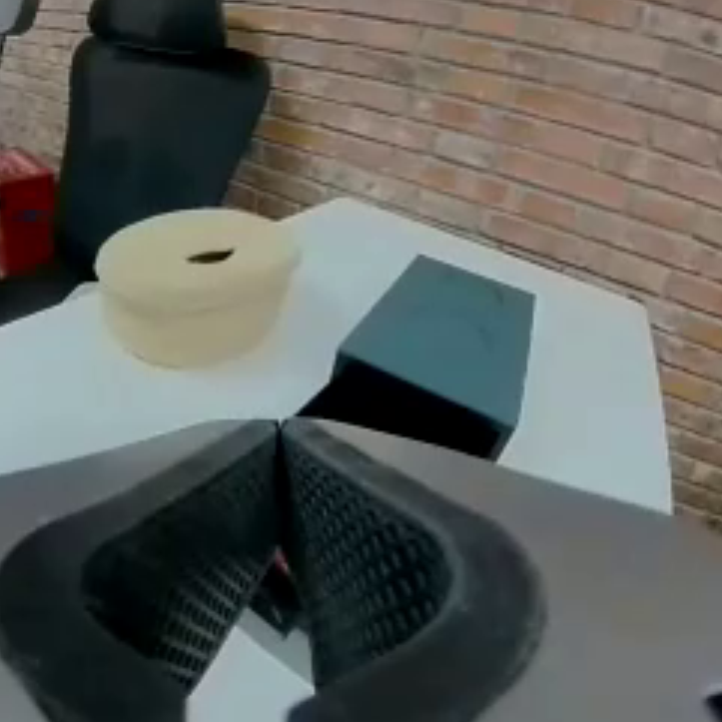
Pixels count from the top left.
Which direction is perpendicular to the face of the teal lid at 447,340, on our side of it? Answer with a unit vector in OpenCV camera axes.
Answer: (0.21, -0.76, -0.61)
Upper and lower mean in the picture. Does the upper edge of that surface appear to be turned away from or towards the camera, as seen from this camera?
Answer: Away
